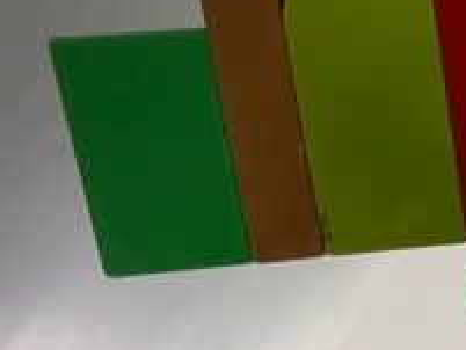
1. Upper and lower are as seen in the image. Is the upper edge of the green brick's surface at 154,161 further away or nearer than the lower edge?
nearer
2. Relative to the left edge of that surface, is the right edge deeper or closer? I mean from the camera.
closer
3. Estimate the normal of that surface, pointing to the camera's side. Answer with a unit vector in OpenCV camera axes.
x=-0.41, y=0.20, z=-0.89
